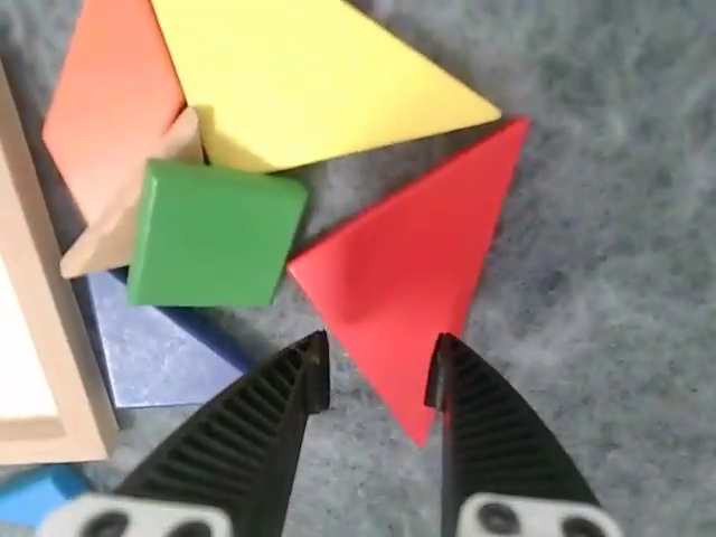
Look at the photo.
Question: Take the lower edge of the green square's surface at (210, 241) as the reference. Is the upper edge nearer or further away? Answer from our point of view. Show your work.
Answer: Normal (right, down, forward): x=0.41, y=0.54, z=-0.74
Result: Nearer

